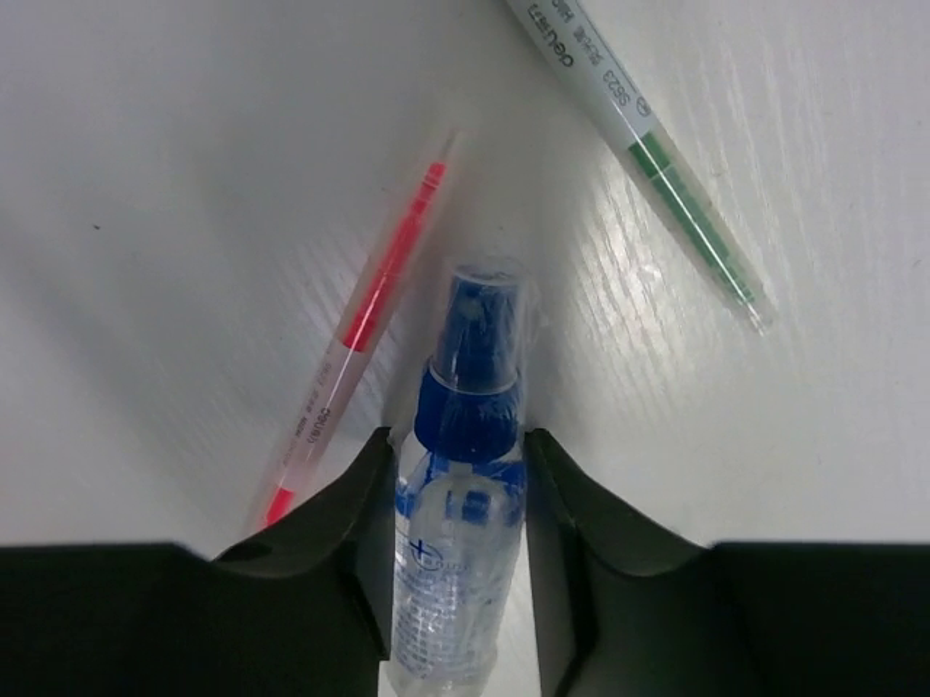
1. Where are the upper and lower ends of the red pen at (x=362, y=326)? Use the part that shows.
(x=456, y=131) and (x=266, y=528)
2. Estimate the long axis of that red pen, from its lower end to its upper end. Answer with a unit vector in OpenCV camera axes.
[0.46, -0.77, -0.44]
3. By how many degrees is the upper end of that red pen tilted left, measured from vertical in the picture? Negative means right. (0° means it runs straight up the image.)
-26
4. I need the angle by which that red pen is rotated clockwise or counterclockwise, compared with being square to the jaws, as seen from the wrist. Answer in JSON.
{"direction": "clockwise", "degrees": 29}
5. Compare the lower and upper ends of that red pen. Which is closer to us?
the upper end
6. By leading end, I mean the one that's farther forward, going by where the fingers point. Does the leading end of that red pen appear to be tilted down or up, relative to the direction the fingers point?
up
